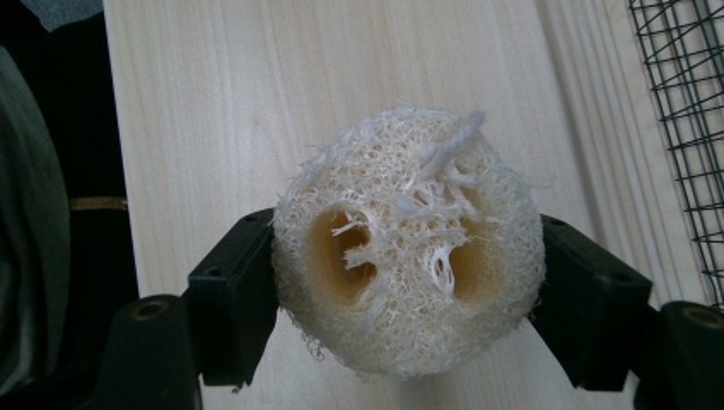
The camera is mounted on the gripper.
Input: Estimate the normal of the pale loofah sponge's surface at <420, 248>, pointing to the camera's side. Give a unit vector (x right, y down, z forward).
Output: (-0.16, 0.04, -0.99)
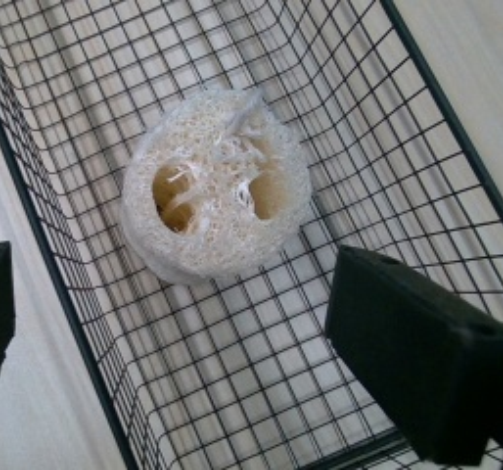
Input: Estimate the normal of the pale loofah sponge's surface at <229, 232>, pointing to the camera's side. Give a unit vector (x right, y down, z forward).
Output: (0.27, 0.11, -0.96)
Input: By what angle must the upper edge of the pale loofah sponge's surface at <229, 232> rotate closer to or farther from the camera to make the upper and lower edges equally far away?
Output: turn it 6° farther from the camera
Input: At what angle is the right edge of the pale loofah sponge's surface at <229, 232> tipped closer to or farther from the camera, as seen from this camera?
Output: 13° farther from the camera
